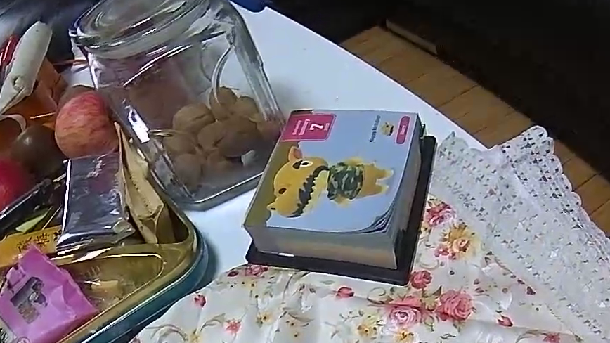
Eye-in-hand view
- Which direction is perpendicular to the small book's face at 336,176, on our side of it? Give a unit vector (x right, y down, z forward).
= (-0.26, -0.71, -0.66)
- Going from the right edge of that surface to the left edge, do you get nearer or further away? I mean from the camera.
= Further away.
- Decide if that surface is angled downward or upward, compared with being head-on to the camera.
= Up.
